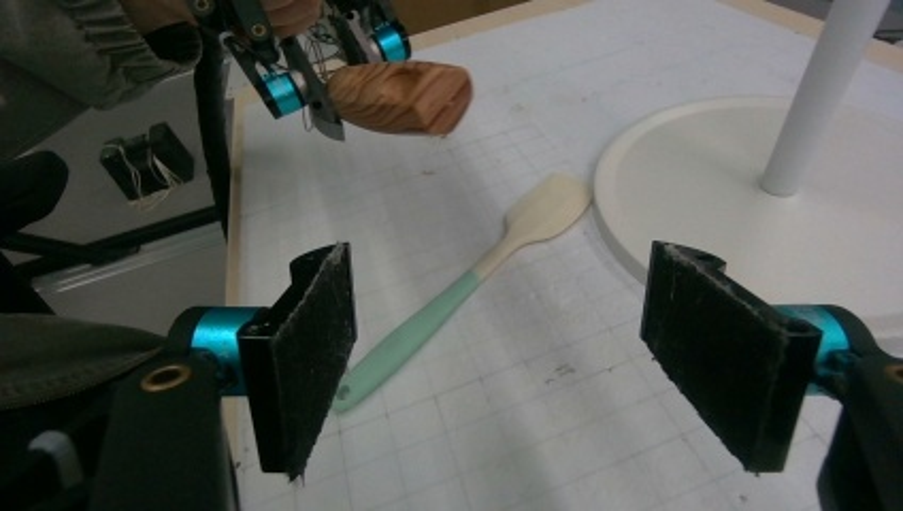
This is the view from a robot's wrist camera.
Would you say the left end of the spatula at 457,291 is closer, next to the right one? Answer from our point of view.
yes
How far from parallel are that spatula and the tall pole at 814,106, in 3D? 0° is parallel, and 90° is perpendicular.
90°
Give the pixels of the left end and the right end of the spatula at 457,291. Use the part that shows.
333,409 and 579,176
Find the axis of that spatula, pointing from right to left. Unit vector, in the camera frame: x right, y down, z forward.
x=-0.67, y=0.60, z=-0.44
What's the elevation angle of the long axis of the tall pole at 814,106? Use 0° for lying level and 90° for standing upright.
89°
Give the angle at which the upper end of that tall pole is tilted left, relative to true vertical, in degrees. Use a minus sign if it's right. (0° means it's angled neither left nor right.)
-1
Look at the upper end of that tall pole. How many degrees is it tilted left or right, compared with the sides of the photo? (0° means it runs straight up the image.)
right by 25°
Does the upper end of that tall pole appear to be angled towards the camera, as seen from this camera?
yes
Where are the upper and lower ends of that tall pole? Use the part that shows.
865,0 and 773,195
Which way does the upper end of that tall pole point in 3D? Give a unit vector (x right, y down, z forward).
x=-0.14, y=-0.68, z=-0.72
